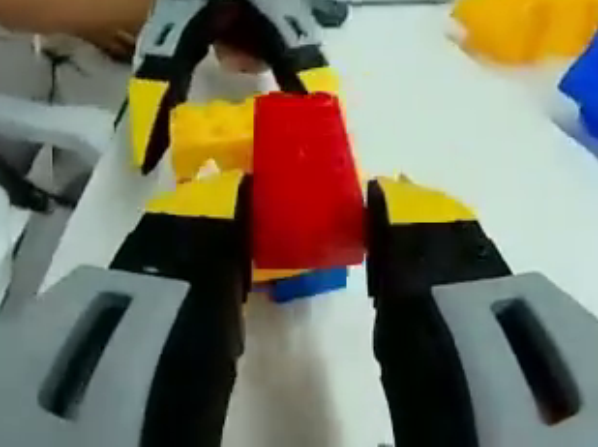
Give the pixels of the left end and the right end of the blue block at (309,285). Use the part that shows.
(269,294) and (349,275)

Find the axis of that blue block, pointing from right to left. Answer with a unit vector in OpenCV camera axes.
(-0.96, 0.23, -0.17)

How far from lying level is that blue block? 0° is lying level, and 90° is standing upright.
3°

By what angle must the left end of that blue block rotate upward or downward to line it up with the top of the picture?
turn it upward by 14°

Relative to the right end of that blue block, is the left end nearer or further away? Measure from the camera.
nearer

